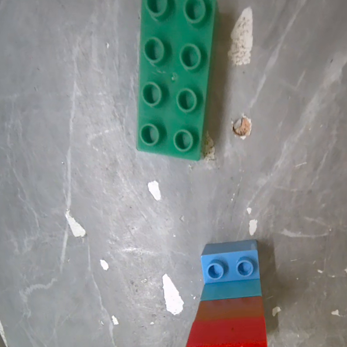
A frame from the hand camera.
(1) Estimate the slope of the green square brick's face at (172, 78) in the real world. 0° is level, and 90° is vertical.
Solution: 3 degrees
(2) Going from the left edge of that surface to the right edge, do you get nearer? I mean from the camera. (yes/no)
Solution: yes
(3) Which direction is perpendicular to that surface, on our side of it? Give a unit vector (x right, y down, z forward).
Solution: [-0.16, 0.09, -0.98]
